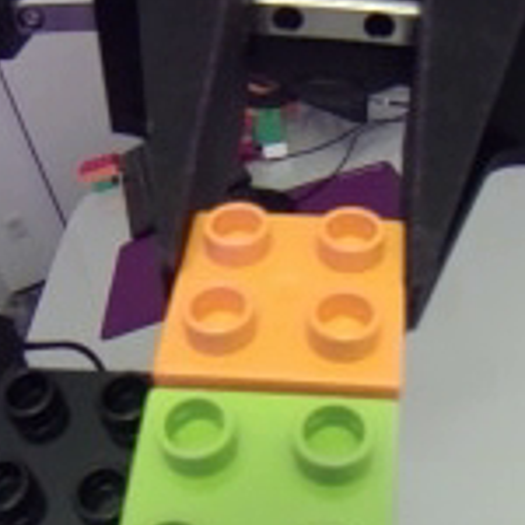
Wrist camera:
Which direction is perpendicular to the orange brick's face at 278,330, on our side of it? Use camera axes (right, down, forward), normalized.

(-0.05, -0.64, -0.77)

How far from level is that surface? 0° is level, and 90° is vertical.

29°

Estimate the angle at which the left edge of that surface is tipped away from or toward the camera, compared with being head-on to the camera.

away by 3°

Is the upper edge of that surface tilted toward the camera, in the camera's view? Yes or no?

no

